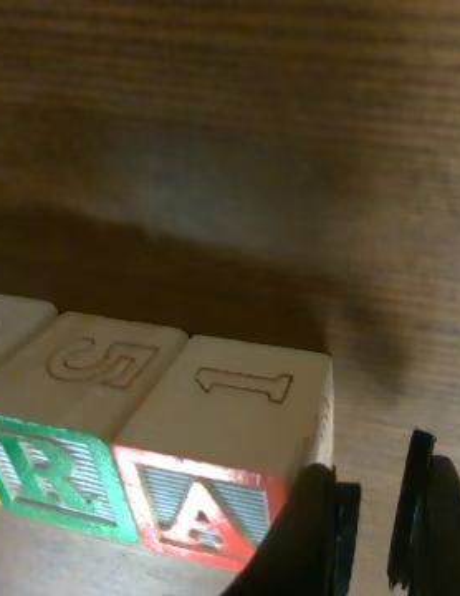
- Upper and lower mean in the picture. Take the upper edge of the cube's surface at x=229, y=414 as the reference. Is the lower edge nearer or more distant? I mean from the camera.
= Nearer
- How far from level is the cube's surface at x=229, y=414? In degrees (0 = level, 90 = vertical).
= 88°
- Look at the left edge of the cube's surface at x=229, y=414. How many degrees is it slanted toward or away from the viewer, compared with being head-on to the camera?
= 7° away
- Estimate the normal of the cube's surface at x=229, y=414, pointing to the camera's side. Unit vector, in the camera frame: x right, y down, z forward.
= x=-0.07, y=-0.82, z=-0.57
